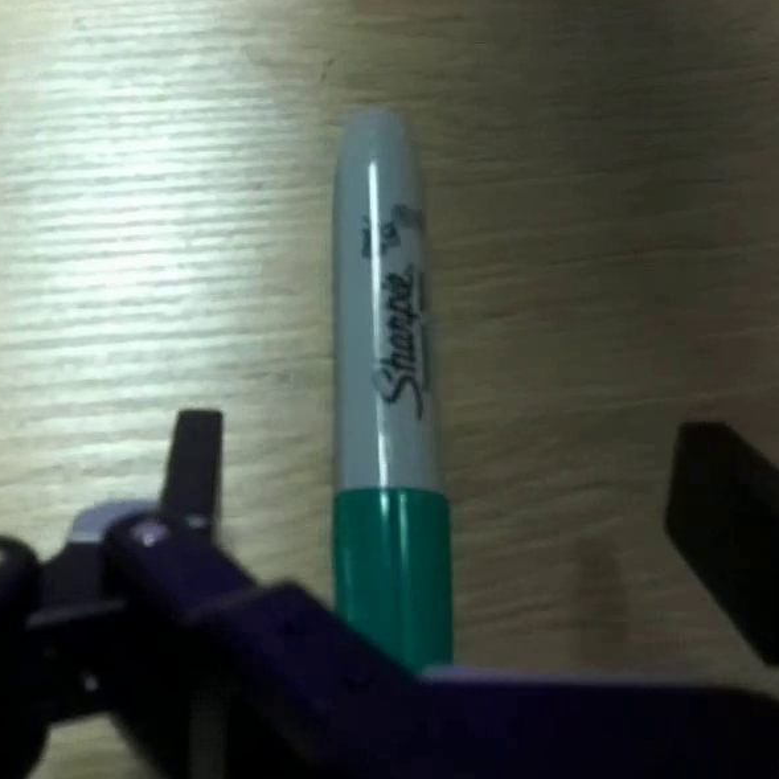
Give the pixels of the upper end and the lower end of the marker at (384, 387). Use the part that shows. (373, 109) and (395, 670)
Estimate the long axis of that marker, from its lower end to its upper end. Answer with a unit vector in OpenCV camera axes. [-0.04, -0.96, 0.29]
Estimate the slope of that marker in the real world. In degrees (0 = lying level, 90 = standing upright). 0°
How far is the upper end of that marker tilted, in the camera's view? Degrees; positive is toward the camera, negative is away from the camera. -18
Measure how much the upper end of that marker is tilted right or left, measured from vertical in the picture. left by 2°
